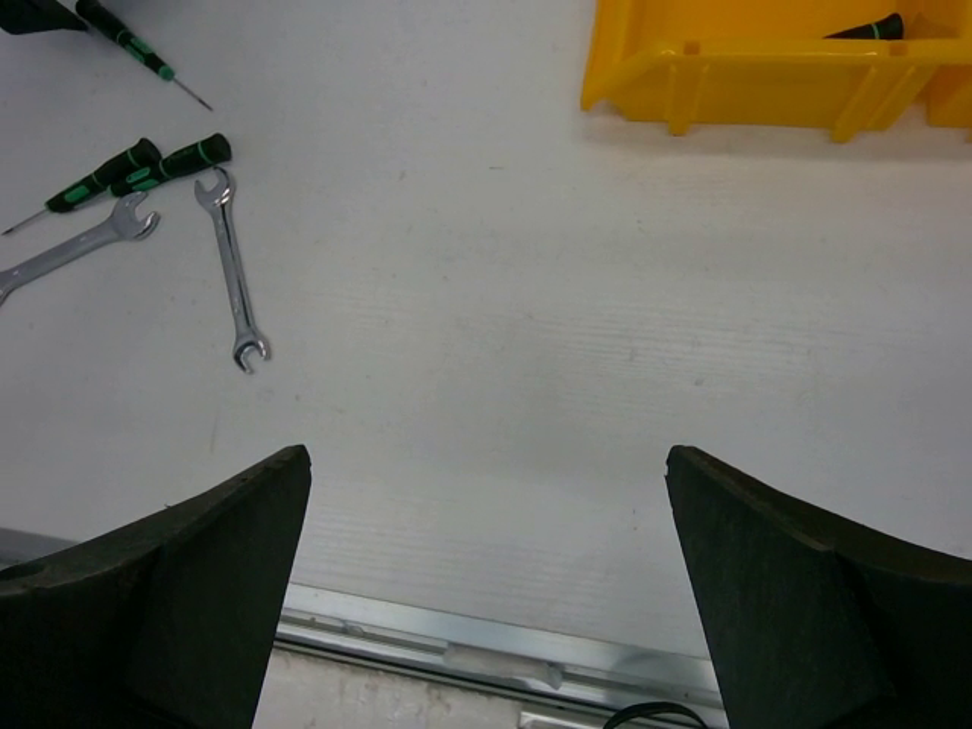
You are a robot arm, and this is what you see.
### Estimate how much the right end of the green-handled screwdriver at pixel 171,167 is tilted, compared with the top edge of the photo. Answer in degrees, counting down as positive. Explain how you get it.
Ends: right 229,144; left 110,192
Result: -22

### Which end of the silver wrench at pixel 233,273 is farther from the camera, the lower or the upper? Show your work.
Ends: upper 210,168; lower 255,372
Axis, lower to upper (right, down, forward): x=-0.29, y=-0.94, z=0.20
Result: Upper.

